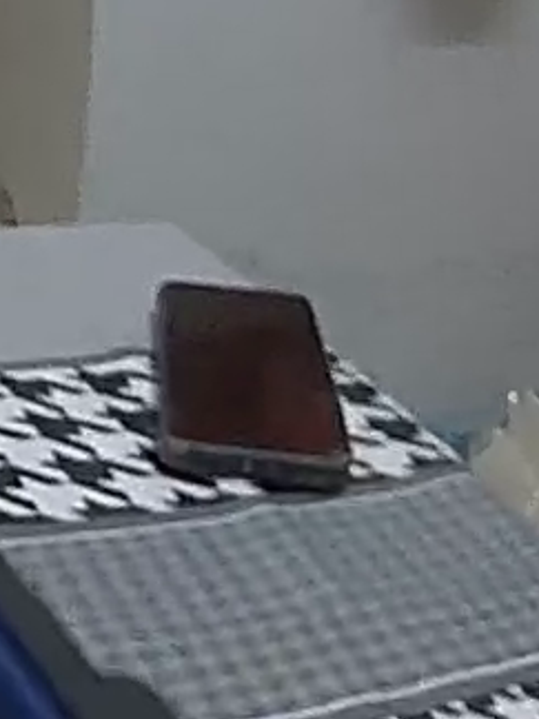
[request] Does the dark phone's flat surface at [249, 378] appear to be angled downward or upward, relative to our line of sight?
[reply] Up
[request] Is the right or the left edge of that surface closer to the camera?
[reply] Left
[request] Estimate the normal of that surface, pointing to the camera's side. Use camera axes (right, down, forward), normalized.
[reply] (0.16, -0.90, -0.40)
